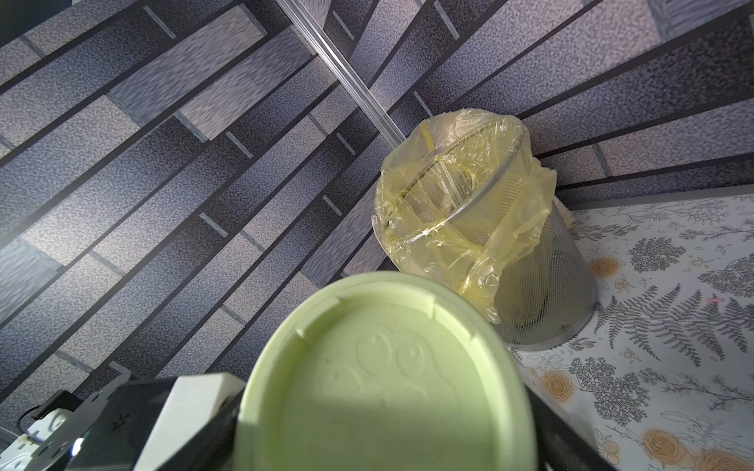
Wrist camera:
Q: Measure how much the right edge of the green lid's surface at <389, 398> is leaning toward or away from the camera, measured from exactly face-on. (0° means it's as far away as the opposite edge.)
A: toward by 3°
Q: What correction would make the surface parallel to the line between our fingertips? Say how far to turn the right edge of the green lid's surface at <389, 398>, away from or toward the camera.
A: turn it away from the camera by 5°
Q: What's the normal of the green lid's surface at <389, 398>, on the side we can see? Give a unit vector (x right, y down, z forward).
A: (-0.10, -0.45, -0.89)
